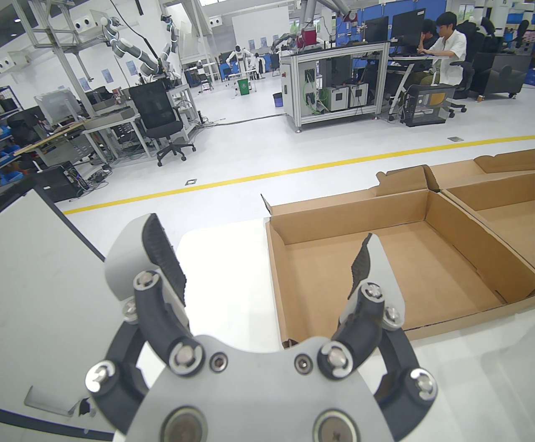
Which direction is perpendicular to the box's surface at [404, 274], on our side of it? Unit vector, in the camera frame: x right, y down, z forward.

x=-0.15, y=-0.77, z=-0.62

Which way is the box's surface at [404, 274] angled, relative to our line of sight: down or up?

Up.

